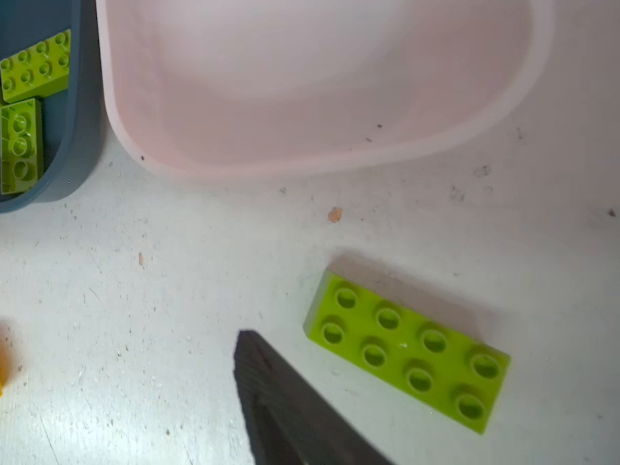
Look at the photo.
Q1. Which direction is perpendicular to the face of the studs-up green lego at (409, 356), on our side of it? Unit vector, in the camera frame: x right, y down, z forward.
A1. (0.10, 0.00, -0.99)

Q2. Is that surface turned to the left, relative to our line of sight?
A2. No

